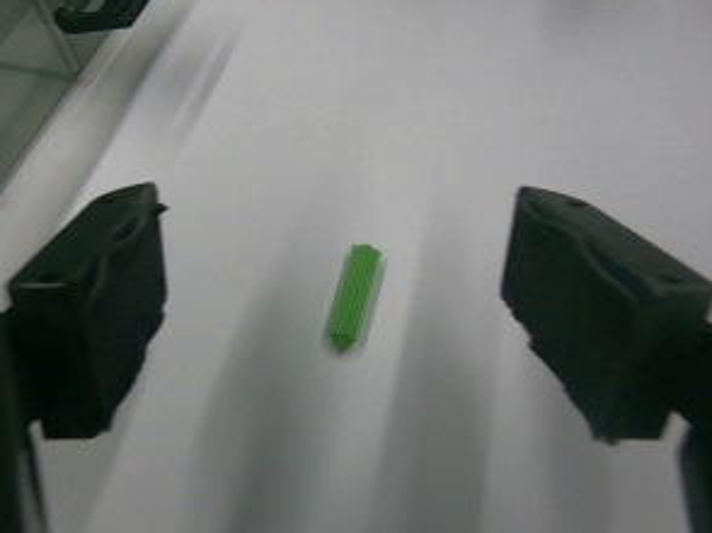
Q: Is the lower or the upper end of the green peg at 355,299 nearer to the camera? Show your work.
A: Ends: upper 370,245; lower 339,353
Axis, lower to upper (right, down, forward): (0.25, -0.85, 0.47)
Result: the lower end
